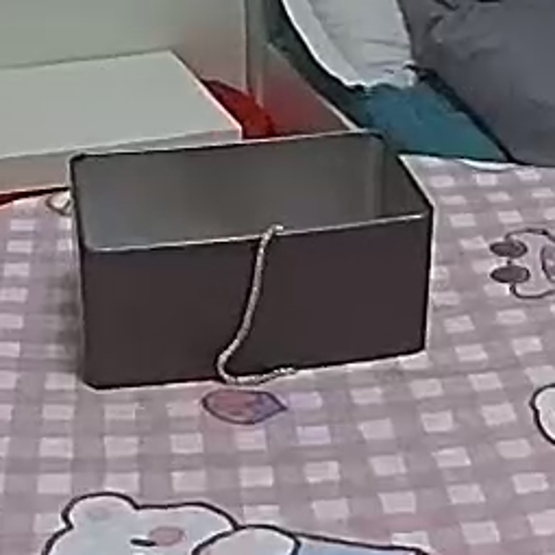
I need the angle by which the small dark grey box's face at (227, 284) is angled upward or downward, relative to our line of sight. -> downward by 30°
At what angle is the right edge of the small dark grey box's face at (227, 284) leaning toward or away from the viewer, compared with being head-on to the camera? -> away from the viewer by 11°
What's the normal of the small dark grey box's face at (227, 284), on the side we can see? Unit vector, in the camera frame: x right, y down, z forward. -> (0.20, 0.49, -0.85)
